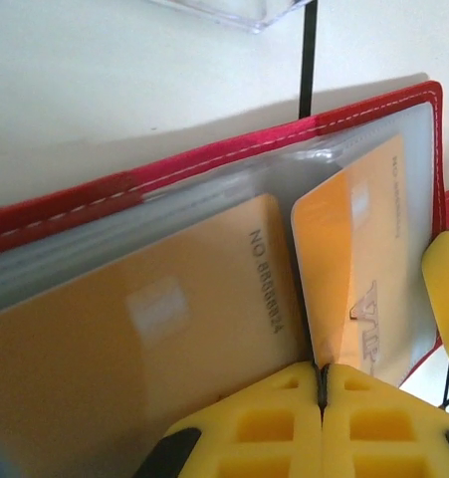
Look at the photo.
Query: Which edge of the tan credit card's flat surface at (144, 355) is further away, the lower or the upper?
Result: the lower edge
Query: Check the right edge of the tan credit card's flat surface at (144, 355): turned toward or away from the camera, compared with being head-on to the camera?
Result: away from the camera
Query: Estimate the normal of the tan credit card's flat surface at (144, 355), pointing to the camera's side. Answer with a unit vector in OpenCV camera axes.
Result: x=0.50, y=0.20, z=-0.84
